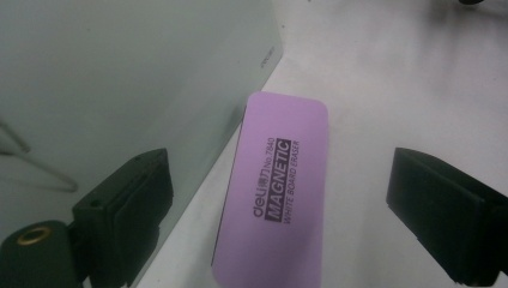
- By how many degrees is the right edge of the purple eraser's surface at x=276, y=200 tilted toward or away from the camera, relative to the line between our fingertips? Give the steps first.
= Normal (right, down, forward): x=0.05, y=-0.44, z=-0.90
Line between the fingertips: x=1.00, y=0.00, z=0.00
Result: 3° away
